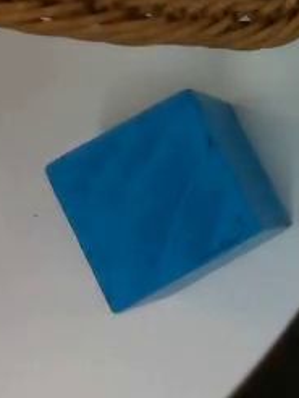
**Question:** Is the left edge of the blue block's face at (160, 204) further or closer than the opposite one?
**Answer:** further

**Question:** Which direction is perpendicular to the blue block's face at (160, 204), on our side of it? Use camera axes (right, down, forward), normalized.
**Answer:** (-0.31, 0.00, -0.95)

